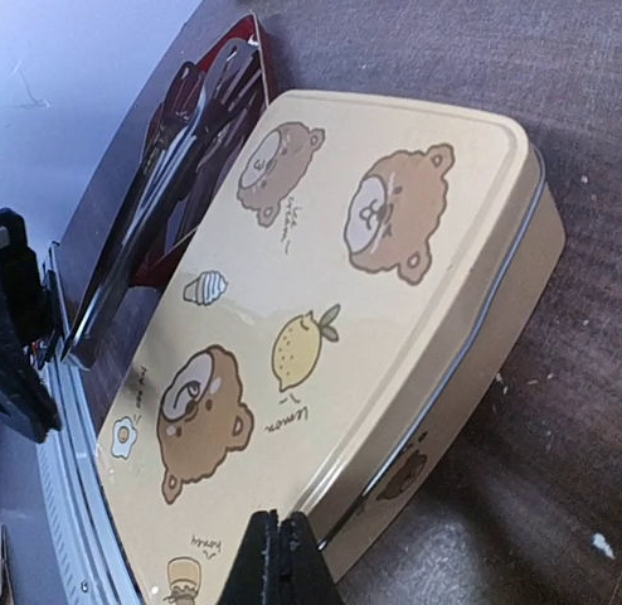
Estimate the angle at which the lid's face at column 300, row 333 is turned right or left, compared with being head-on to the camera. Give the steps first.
Normal (right, down, forward): x=-0.64, y=-0.29, z=-0.71
Result: 43° left
